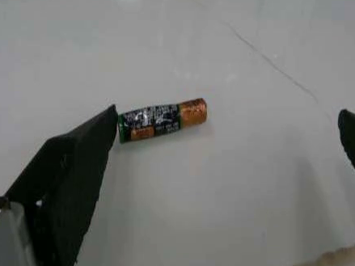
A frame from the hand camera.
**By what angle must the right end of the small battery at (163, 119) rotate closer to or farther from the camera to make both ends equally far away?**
Turn it closer to the camera by 10°.

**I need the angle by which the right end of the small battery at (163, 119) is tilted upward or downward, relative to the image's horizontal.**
Upward by 14°.

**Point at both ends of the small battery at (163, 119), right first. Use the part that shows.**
(207, 109) and (118, 130)

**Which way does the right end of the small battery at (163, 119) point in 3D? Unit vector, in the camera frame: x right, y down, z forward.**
x=0.96, y=-0.19, z=0.21

